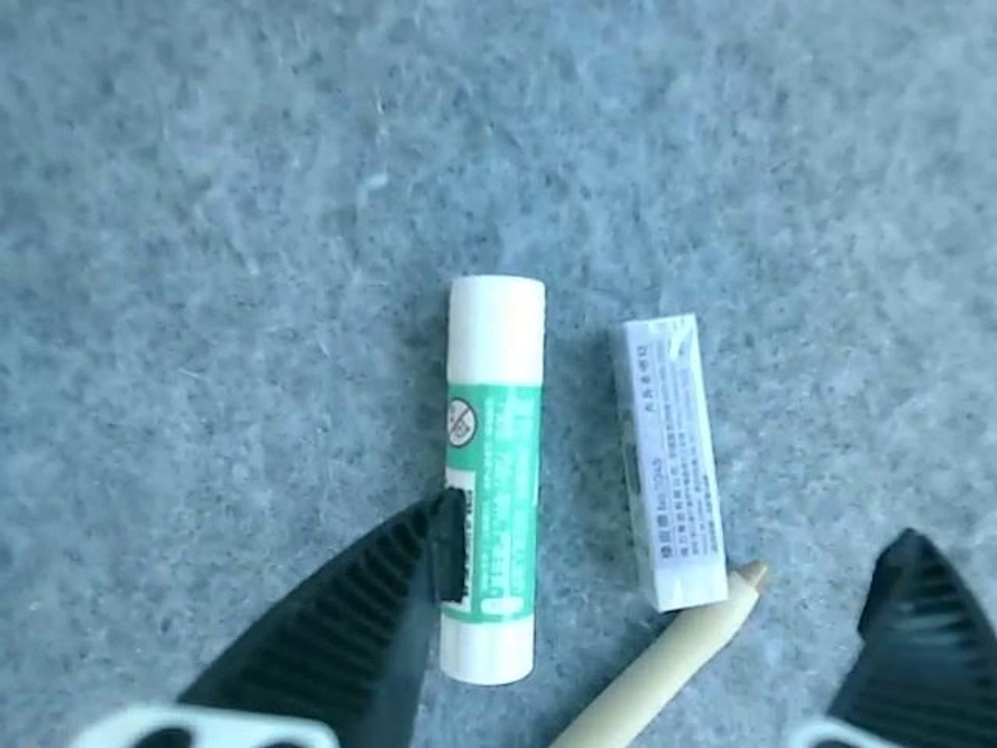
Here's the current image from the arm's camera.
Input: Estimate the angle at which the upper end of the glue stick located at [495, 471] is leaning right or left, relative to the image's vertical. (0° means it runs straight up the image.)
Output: 1 degree left
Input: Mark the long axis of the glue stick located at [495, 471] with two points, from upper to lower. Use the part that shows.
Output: [493, 276] and [498, 684]
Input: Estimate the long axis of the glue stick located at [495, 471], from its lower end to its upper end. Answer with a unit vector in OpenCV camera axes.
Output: (-0.01, -1.00, 0.03)
